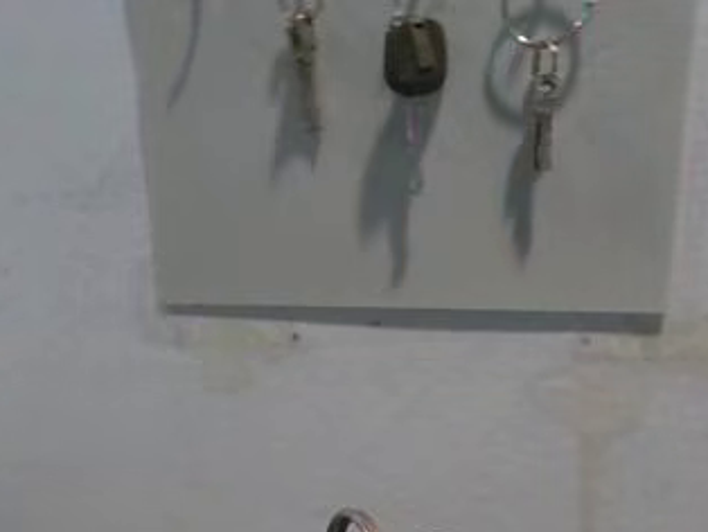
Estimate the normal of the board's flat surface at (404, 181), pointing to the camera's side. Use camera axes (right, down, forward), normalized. [-0.38, 0.18, -0.91]
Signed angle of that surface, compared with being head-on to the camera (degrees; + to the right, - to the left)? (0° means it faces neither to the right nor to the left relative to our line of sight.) -20
